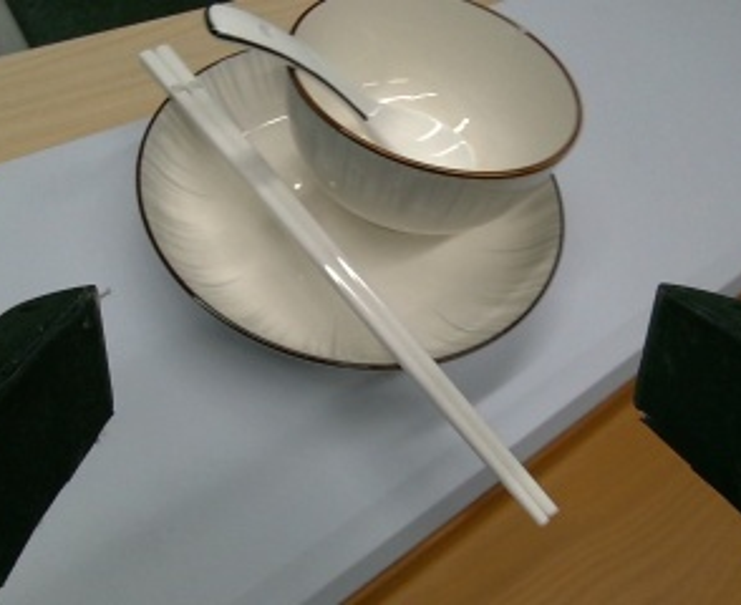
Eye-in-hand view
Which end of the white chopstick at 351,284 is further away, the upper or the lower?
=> Upper
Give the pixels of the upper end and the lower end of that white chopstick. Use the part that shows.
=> 150,46 and 549,519
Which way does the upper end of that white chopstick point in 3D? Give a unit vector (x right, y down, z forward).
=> (-0.62, -0.73, 0.27)
